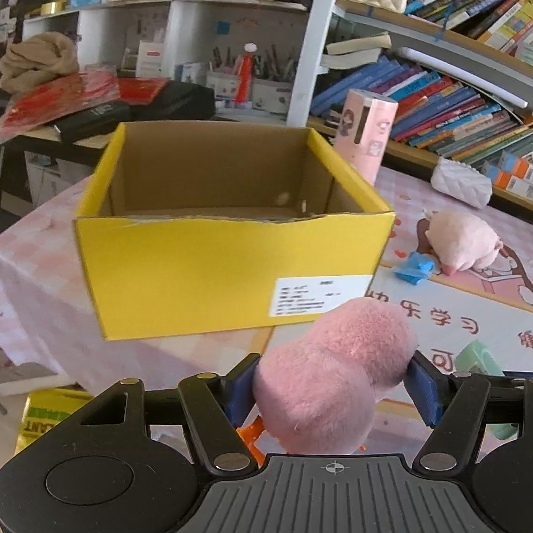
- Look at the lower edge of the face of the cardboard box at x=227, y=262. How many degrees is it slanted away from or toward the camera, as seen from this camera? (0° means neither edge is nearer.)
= away from the camera by 40 degrees
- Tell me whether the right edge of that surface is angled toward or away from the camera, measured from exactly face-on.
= away from the camera
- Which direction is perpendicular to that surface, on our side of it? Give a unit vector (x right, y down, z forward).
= (0.23, 0.64, -0.73)
